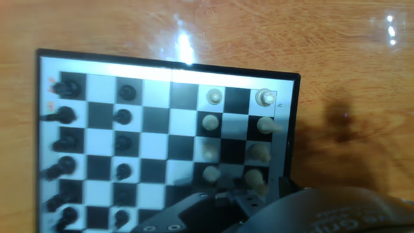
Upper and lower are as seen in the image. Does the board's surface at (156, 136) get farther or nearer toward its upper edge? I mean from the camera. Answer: Nearer.
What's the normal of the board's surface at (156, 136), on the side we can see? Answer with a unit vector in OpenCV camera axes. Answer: [0.05, 0.12, -0.99]
